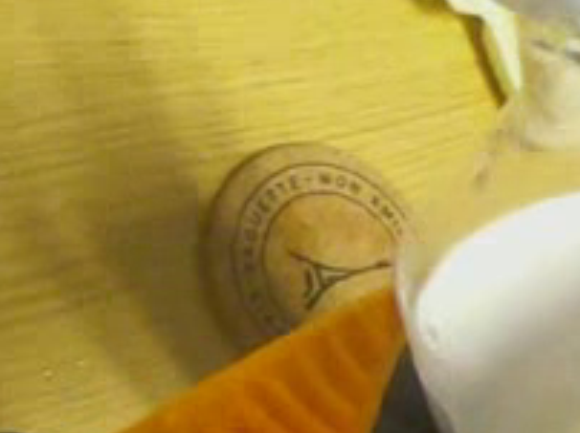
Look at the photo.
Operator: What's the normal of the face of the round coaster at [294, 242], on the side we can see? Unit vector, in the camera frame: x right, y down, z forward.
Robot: (0.54, -0.24, -0.81)
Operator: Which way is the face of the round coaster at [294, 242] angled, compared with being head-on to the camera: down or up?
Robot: Up
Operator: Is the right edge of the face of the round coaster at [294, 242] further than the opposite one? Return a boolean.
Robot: True
